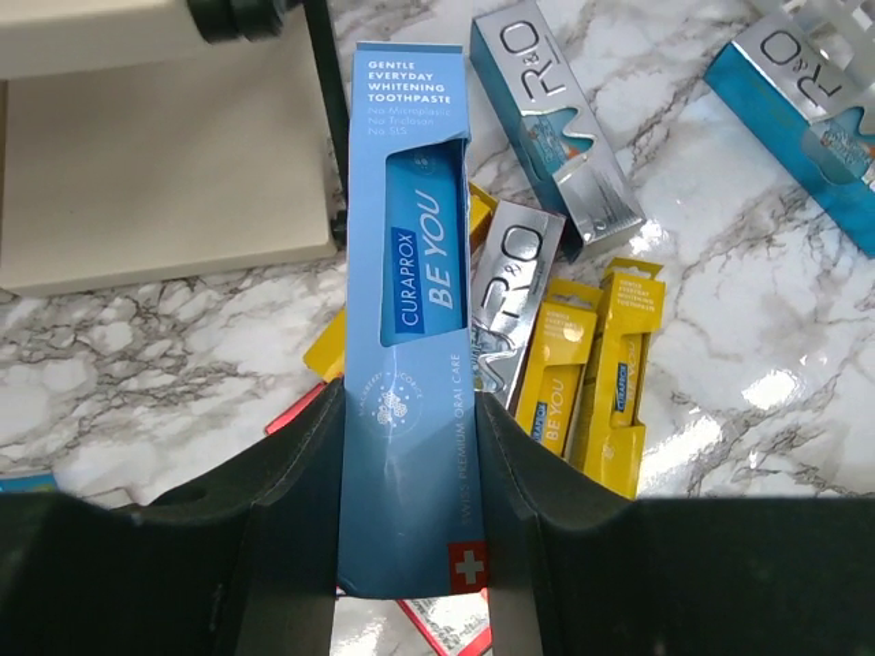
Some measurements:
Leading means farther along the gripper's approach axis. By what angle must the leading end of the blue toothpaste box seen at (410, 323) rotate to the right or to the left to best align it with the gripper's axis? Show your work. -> Ends: upper (412, 44); lower (409, 598)
Axis, lower to upper (right, down, forward): x=-0.01, y=-0.94, z=0.35
Fingers: x=0.00, y=-0.76, z=0.65
Result: turn it 1 degree to the right
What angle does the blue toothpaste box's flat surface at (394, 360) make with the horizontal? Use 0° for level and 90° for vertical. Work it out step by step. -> Normal (right, down, forward): x=0.09, y=-0.33, z=-0.94
Up: x=-0.02, y=-0.18, z=-0.98
Result: 11 degrees
